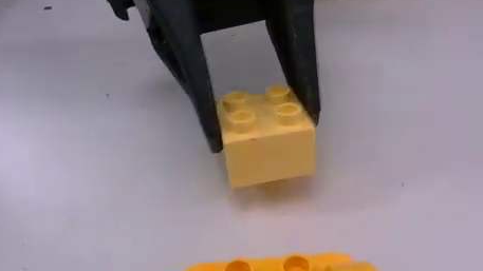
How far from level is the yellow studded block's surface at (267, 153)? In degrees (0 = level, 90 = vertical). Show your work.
Normal (right, down, forward): x=0.13, y=0.49, z=-0.86
Up: x=-0.09, y=-0.83, z=-0.55
Result: 87 degrees

